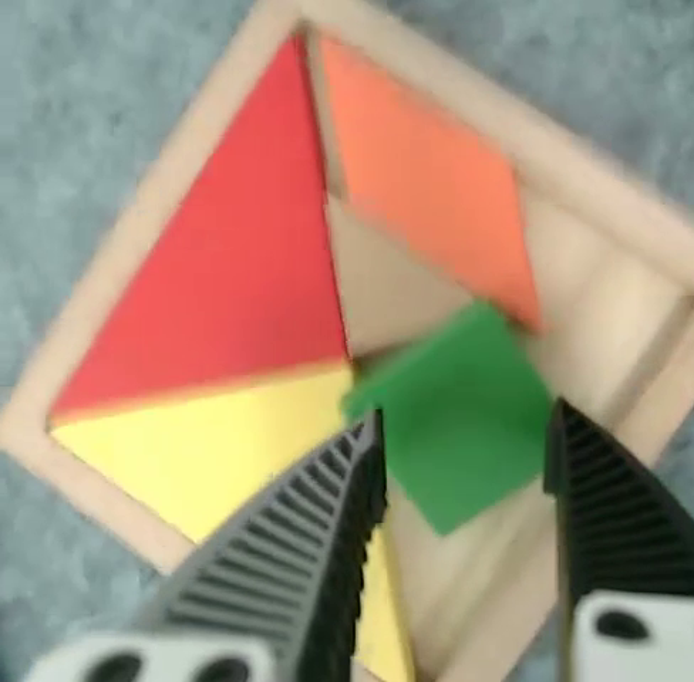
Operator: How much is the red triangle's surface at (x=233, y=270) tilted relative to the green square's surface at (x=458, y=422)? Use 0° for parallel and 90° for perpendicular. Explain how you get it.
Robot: Normal (right, down, forward): x=-0.29, y=0.01, z=-0.96
Other normal: x=-0.20, y=0.12, z=-0.97
Result: 8 degrees
